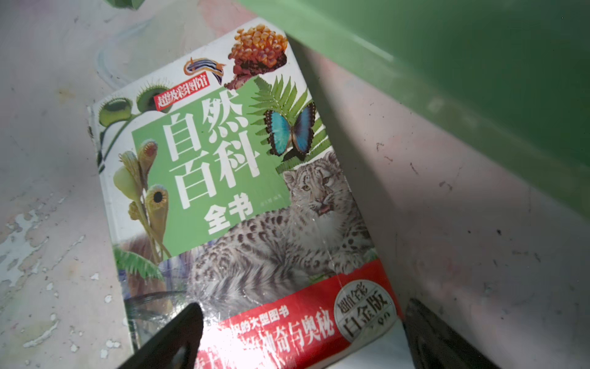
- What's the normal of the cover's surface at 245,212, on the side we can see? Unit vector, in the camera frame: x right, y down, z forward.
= (-0.16, -0.17, -0.97)
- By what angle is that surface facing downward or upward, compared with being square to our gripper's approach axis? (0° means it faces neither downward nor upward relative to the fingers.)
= 35° upward
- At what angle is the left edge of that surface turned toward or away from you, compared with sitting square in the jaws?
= 9° away from me
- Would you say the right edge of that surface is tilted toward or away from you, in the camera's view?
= toward me
